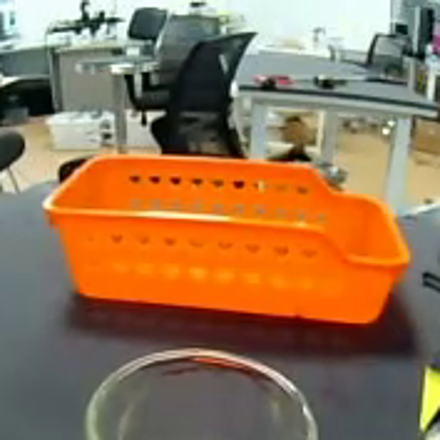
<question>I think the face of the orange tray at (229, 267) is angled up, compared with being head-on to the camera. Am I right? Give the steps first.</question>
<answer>Normal (right, down, forward): x=-0.11, y=0.53, z=-0.84
Result: No.</answer>
